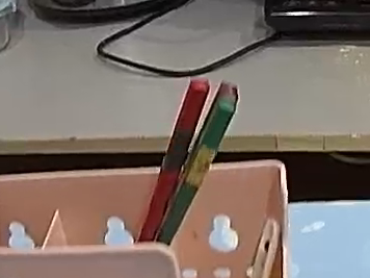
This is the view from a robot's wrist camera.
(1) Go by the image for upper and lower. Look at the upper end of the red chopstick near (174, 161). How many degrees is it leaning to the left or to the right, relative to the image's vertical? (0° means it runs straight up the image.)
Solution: 19° right.
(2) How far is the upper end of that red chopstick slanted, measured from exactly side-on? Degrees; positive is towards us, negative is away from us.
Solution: 36
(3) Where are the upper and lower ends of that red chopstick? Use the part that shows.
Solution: (202, 78) and (144, 243)
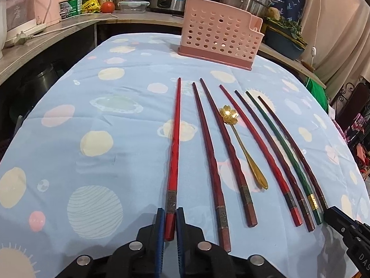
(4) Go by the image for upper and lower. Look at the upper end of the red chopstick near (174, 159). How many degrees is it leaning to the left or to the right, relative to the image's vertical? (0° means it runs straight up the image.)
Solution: 4° right.
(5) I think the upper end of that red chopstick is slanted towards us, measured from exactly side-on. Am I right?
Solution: No.
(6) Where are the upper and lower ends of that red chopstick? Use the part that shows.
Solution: (179, 77) and (168, 240)
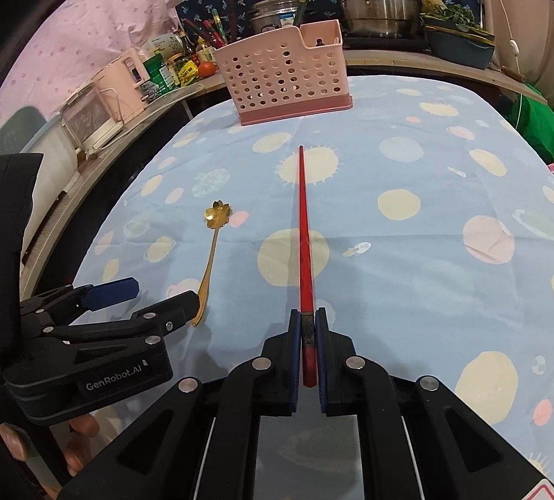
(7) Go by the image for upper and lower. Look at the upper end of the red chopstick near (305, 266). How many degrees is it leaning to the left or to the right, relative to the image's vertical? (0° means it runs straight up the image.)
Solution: 2° left.
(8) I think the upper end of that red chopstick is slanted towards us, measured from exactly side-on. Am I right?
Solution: No.
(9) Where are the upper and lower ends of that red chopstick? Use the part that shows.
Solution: (300, 146) and (311, 387)
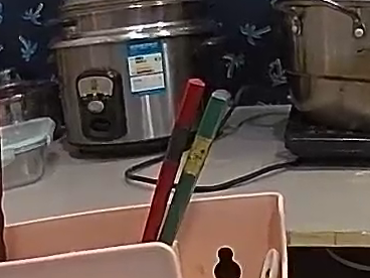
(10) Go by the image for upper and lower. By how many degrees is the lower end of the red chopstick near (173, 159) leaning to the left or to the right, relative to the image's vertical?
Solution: 18° left.
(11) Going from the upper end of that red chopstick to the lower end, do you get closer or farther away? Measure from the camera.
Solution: Farther away.
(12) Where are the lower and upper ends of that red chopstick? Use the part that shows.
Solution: (147, 242) and (200, 78)
